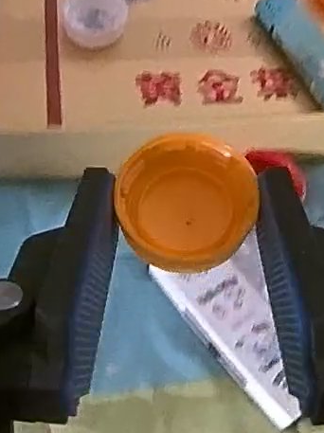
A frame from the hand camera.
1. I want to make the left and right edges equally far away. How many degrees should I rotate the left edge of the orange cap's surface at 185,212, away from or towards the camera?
turn it towards the camera by 1 deg
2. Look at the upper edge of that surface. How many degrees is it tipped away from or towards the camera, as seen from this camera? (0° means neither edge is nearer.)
away by 4 deg
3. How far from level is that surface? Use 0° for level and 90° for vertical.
27 deg
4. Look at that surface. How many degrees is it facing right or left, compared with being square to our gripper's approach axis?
left by 1 deg
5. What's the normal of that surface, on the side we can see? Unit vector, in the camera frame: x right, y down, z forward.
(-0.05, -0.07, -1.00)
